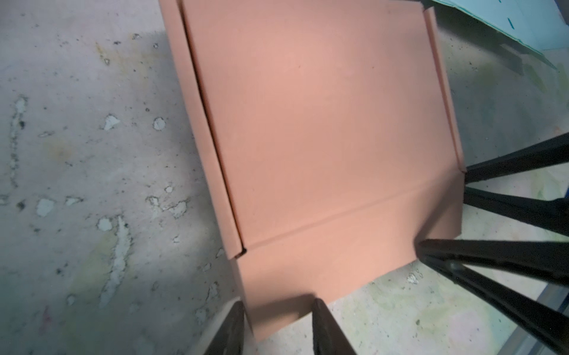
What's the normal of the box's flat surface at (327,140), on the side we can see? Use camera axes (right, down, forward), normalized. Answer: x=0.36, y=-0.13, z=-0.93
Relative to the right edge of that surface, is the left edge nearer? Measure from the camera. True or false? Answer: true
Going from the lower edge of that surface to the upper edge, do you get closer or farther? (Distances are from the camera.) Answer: farther
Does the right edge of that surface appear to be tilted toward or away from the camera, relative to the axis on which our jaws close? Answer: away from the camera
